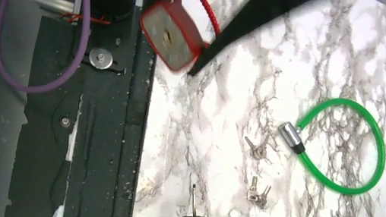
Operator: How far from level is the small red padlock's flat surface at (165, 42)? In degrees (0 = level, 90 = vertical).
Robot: 51 deg
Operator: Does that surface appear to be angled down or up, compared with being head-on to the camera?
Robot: down
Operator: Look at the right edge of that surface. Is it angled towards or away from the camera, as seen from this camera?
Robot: towards
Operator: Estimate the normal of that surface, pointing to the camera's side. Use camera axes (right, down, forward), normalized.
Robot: [-0.20, 0.36, -0.91]
